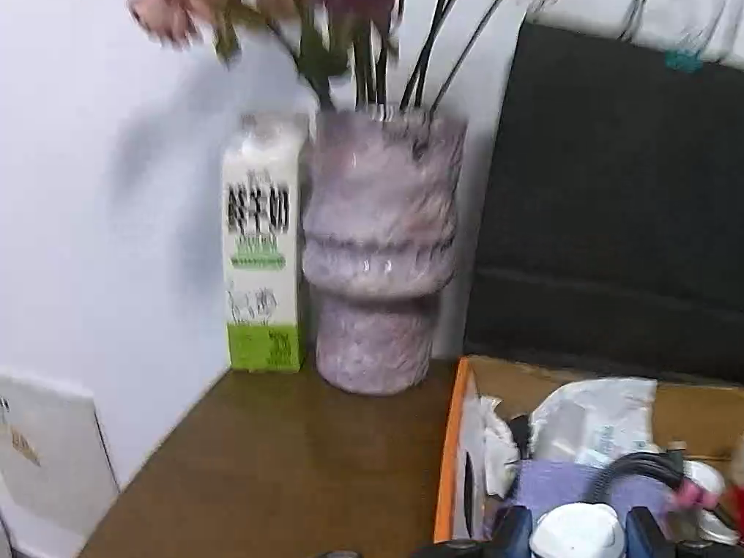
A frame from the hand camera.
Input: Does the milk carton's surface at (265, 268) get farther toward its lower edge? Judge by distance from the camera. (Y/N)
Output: Y
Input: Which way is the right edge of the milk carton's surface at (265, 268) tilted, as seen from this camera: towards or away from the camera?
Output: Towards the camera.
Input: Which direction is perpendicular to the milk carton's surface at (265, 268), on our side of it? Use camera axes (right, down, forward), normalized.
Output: (-0.11, 0.31, -0.95)
